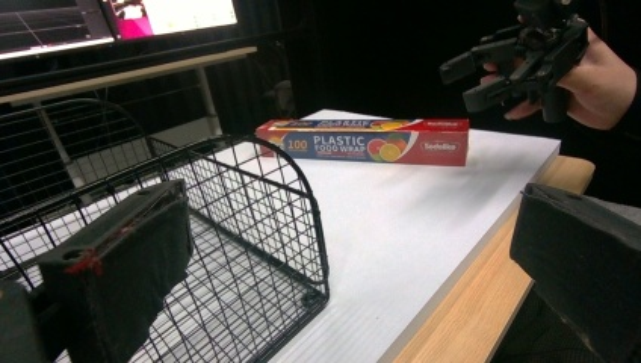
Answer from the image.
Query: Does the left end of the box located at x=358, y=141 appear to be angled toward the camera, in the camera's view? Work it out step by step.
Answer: Ends: left x=256, y=138; right x=468, y=143
Axis, right to left (right, down, forward): [-0.91, -0.07, 0.41]
Result: no
